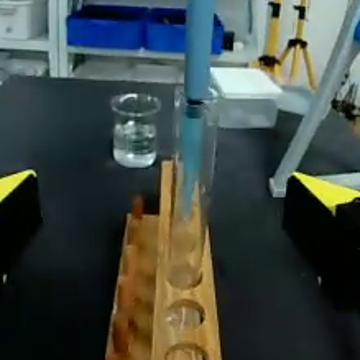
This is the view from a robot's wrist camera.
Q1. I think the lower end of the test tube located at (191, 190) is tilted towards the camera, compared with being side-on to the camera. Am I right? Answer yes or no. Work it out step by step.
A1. Ends: lower (179, 288); upper (200, 90)
Axis, upper to lower (right, down, forward): [-0.06, 0.82, 0.58]
Result: no

